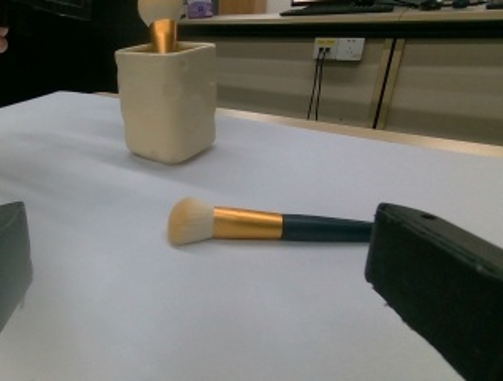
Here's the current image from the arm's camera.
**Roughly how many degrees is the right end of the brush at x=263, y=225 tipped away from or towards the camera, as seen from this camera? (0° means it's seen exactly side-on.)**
away from the camera by 13 degrees

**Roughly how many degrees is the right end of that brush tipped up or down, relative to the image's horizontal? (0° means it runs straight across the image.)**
down by 4 degrees

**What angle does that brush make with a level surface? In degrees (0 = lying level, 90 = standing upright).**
5 degrees

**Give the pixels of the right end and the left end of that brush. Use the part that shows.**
x=372, y=232 and x=169, y=219

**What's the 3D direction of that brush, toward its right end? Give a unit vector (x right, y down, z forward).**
(0.98, 0.06, 0.17)

